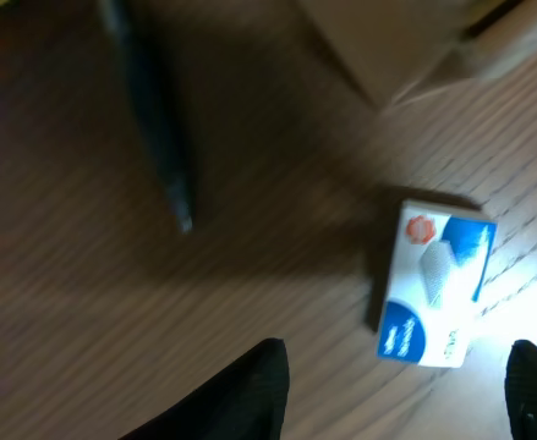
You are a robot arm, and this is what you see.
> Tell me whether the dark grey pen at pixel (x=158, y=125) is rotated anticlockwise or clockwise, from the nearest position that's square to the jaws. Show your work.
Ends: upper (x=119, y=0); lower (x=191, y=230)
Axis, lower to upper (right, down, forward): x=-0.25, y=-0.96, z=-0.16
Fingers: x=0.28, y=-0.44, z=0.85
Result: Anticlockwise
